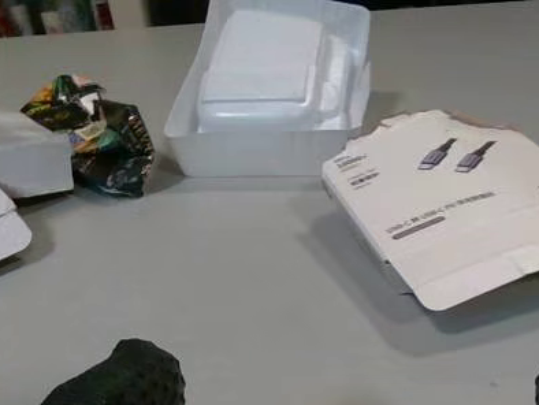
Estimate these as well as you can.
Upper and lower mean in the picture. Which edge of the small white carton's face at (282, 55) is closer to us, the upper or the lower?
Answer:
the lower edge
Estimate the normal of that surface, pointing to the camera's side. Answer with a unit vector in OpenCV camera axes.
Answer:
x=0.04, y=-0.70, z=-0.72
